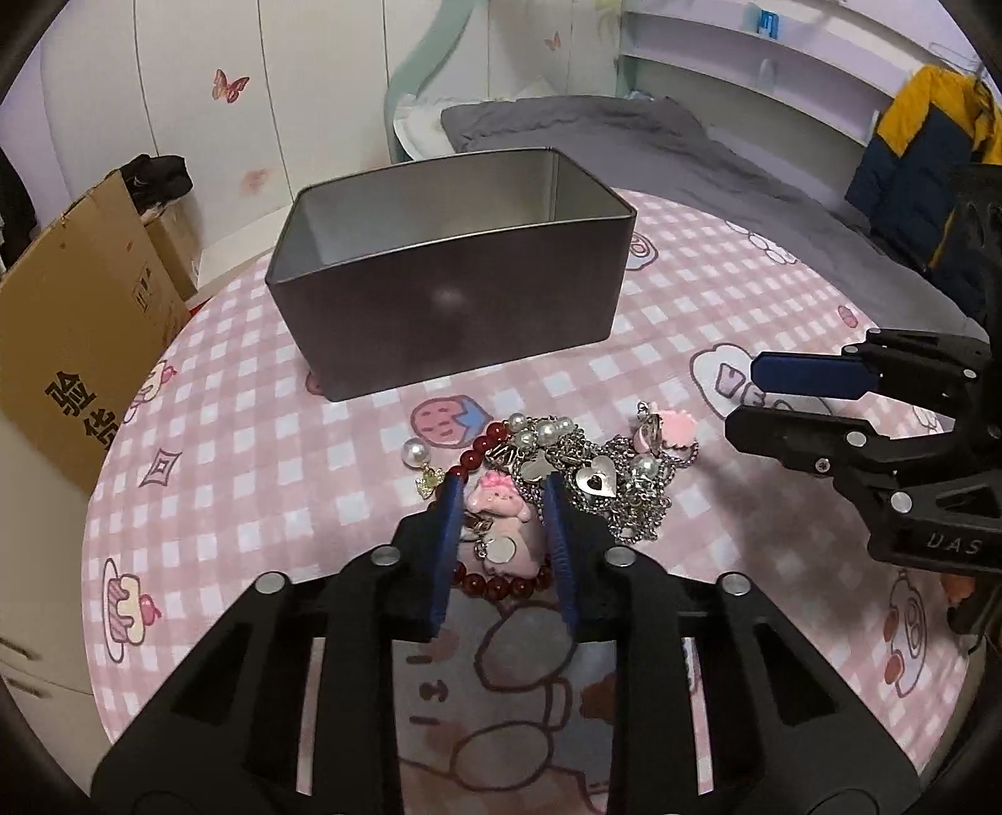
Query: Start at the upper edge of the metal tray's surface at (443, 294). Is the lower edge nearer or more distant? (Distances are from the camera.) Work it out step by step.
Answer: Normal (right, down, forward): x=0.27, y=0.78, z=-0.56
Result: More distant
